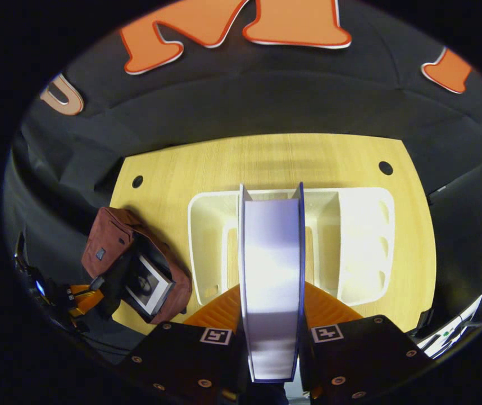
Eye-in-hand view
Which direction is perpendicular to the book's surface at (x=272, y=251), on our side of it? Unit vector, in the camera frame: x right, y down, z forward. (-0.20, -0.23, -0.95)
